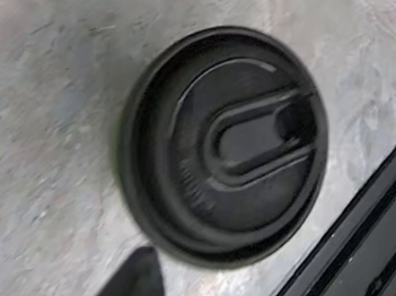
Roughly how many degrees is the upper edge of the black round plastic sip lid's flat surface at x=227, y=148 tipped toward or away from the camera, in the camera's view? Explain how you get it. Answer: Normal (right, down, forward): (0.25, 0.00, -0.97)
Result: 0°
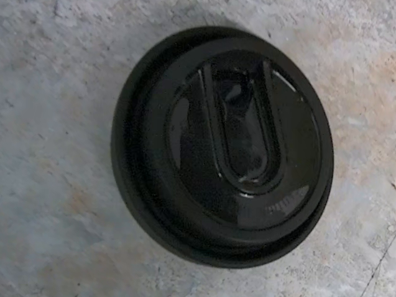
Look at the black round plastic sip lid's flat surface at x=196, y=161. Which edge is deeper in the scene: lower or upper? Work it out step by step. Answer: Normal (right, down, forward): (0.26, -0.18, -0.95)
Result: Upper
